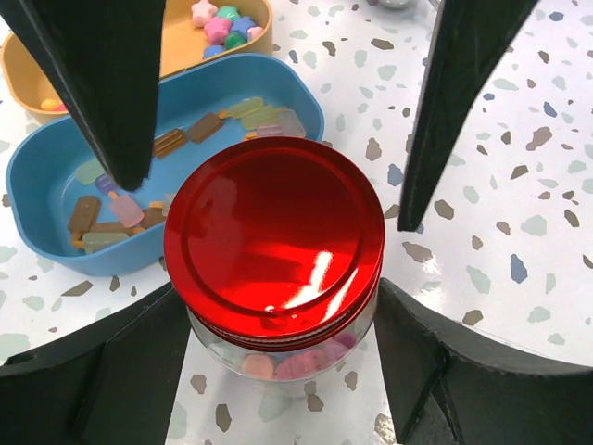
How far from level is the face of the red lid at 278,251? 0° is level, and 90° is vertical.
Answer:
2 deg
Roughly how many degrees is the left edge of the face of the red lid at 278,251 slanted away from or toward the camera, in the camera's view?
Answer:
away from the camera by 4 deg
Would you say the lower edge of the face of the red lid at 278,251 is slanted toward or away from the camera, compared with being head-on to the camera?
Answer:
toward the camera
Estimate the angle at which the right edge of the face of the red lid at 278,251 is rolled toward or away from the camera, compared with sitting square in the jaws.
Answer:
toward the camera by 1 deg
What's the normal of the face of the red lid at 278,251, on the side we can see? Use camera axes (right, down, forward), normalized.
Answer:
(-0.01, -0.43, -0.90)
